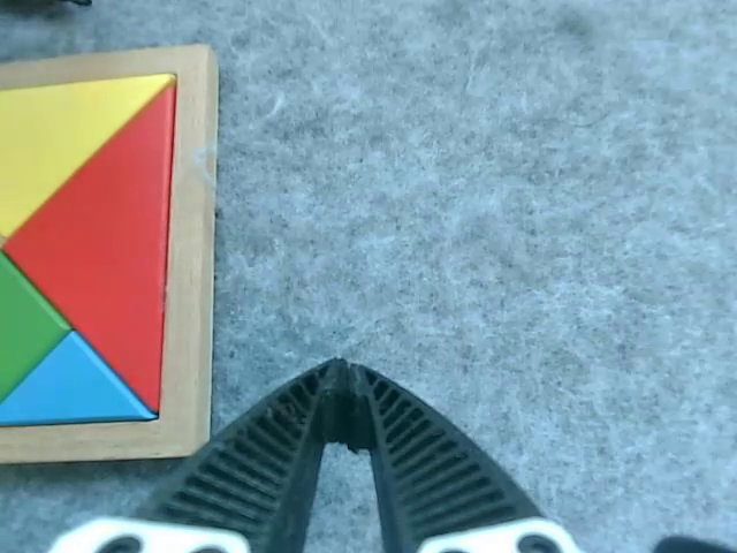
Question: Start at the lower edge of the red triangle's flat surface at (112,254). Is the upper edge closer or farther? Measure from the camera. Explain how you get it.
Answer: Normal (right, down, forward): [-0.07, -0.23, -0.97]
Result: Farther

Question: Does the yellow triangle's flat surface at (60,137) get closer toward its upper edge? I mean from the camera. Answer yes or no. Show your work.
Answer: Normal (right, down, forward): [-0.08, -0.24, -0.97]
Result: No

